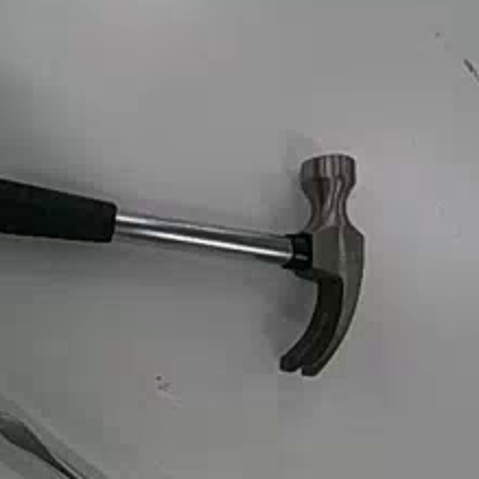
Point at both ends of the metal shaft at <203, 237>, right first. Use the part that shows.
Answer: <295, 251> and <116, 223>
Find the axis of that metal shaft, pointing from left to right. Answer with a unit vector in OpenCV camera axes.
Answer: x=0.92, y=0.14, z=0.36
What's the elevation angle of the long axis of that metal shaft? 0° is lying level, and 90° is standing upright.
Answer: 4 degrees
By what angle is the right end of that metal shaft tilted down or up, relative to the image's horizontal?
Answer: down by 9 degrees
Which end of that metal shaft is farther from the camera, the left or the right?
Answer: right
